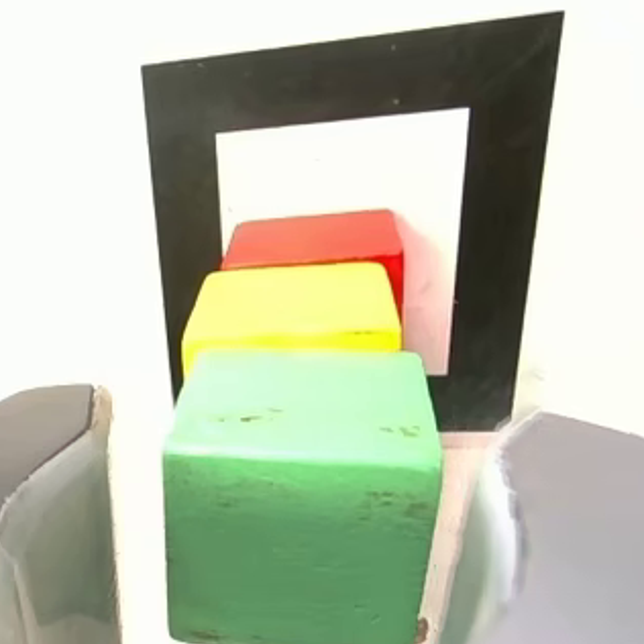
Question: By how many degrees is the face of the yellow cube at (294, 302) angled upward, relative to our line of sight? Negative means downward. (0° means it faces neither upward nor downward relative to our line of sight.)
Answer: 69

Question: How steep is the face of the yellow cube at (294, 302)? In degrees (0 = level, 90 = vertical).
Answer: 88 degrees

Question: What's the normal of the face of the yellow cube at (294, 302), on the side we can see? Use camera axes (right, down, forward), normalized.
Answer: [-0.02, -0.93, -0.37]

